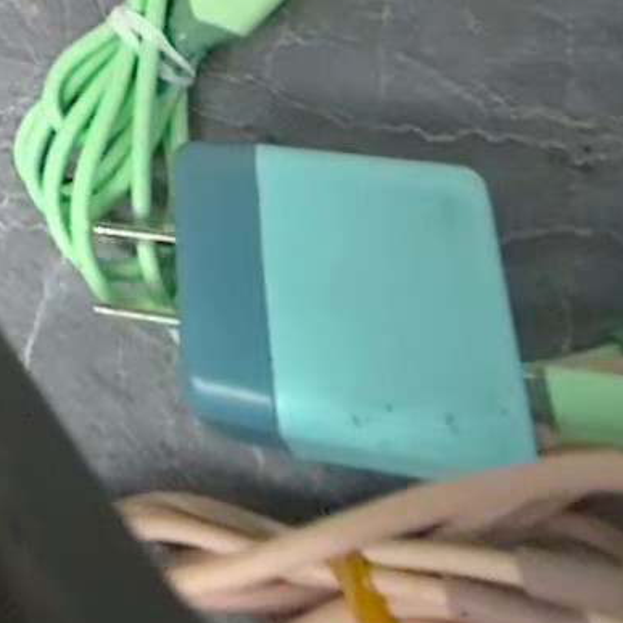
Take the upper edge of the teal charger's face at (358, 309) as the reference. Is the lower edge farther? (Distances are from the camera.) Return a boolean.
False

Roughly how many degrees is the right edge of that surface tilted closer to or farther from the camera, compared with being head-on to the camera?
2 degrees farther from the camera

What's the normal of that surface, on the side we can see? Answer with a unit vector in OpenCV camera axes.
x=0.00, y=-0.20, z=-0.98

